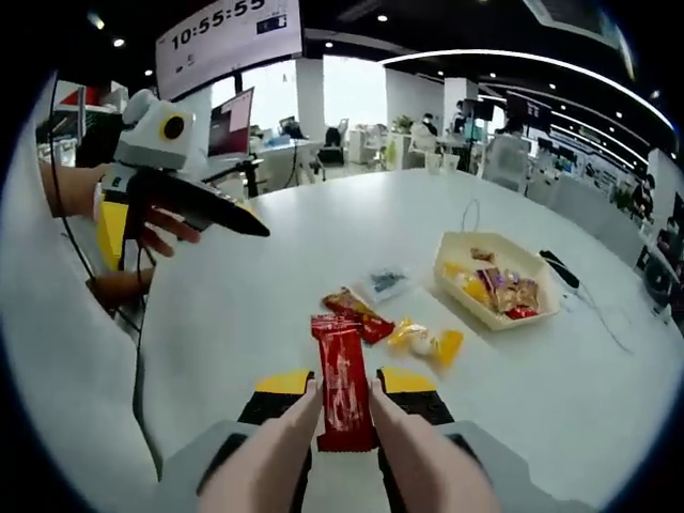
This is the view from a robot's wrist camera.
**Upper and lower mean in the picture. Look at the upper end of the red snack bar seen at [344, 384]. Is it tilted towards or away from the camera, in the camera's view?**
Away.

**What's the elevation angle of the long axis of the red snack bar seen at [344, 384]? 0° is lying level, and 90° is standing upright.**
5°.

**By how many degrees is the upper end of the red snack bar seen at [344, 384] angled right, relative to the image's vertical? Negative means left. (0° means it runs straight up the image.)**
-6

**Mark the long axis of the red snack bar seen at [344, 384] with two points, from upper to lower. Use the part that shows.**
[337, 314] and [352, 453]

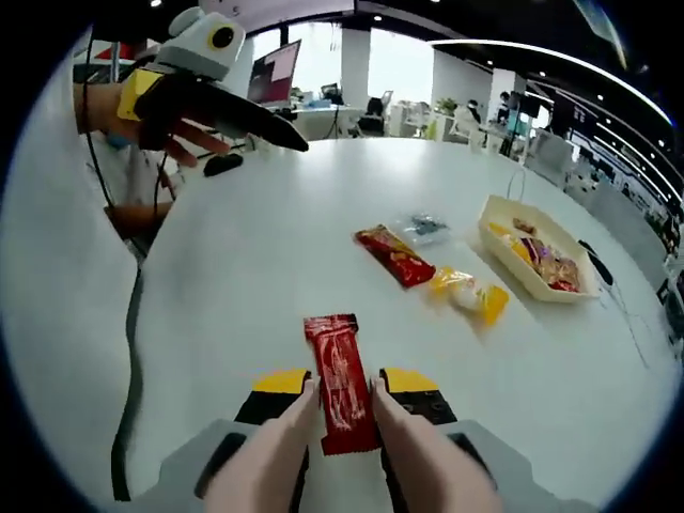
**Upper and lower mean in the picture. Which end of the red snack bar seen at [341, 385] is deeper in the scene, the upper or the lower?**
Upper.

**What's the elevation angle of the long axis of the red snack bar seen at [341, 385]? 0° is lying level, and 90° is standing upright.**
1°.

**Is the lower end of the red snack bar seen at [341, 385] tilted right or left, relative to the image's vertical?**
Right.

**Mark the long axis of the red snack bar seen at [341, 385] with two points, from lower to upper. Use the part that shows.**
[359, 453] and [326, 315]

